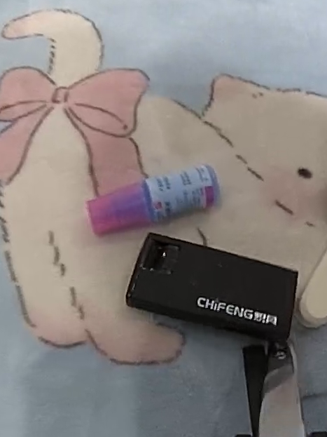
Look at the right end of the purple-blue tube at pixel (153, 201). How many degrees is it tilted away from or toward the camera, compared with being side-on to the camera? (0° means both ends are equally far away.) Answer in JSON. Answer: {"direction": "away", "degrees": 2}
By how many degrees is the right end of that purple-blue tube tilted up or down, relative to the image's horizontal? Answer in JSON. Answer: {"direction": "up", "degrees": 17}
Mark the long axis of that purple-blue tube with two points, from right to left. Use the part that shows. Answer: (218, 183) and (89, 221)
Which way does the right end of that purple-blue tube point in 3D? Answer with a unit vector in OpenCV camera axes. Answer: x=0.96, y=-0.27, z=0.05
